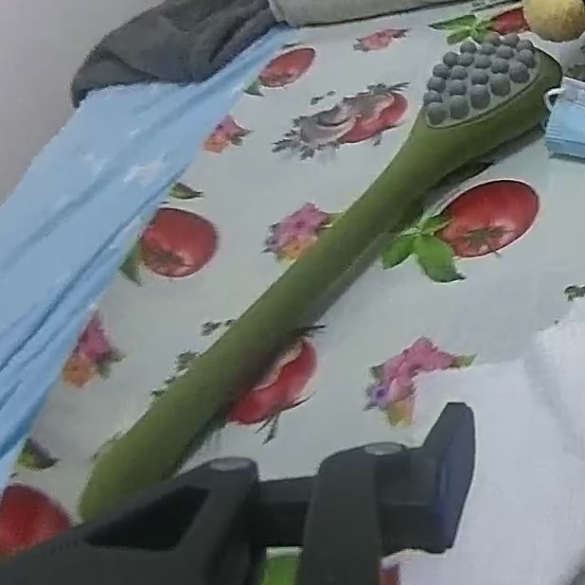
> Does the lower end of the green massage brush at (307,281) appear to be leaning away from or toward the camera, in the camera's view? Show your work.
Ends: lower (89,524); upper (545,51)
Axis, upper to lower (right, down, forward): x=-0.69, y=0.70, z=-0.18
Result: Toward.
